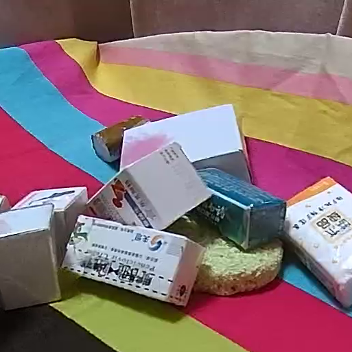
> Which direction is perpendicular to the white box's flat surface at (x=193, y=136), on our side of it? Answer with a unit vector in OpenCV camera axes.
x=-0.31, y=-0.72, z=-0.62
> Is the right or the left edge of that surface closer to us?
right
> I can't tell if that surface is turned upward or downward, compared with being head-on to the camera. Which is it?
up
